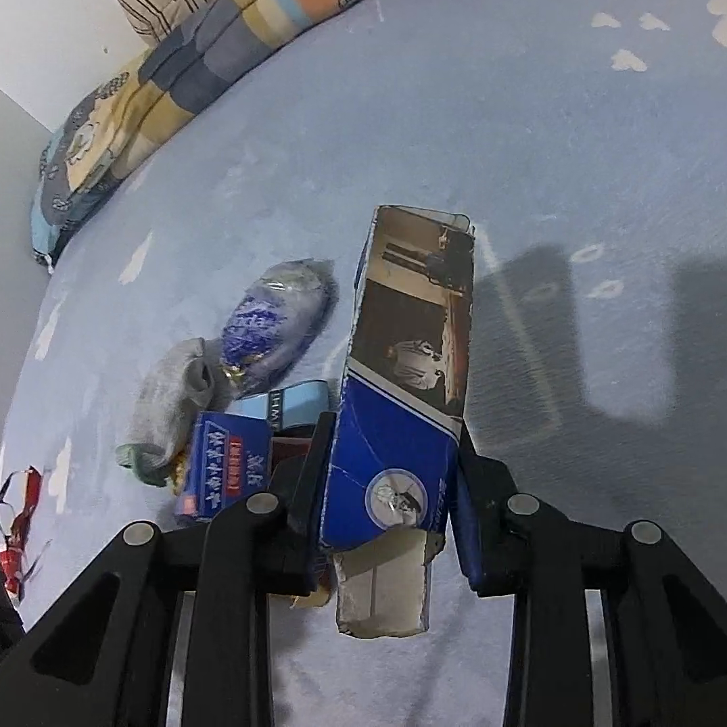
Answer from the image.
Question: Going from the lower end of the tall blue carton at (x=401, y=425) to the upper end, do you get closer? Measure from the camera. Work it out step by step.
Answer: Ends: upper (x=425, y=209); lower (x=372, y=638)
Axis, lower to upper (right, down, forward): x=0.15, y=-0.94, z=0.30
Result: nope

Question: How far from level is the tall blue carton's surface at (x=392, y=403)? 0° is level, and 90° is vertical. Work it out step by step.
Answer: Normal (right, down, forward): x=0.04, y=-0.31, z=-0.95
Up: x=-0.51, y=-0.35, z=-0.78
Result: 34°

